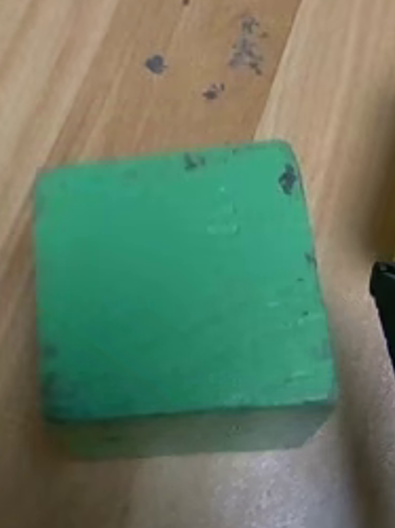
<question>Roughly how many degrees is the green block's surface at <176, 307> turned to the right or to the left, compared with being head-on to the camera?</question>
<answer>2 degrees left</answer>
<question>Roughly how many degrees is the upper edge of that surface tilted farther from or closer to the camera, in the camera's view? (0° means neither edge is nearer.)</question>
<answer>14 degrees farther</answer>
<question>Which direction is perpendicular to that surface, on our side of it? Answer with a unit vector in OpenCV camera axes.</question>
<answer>x=0.00, y=-0.29, z=-0.96</answer>
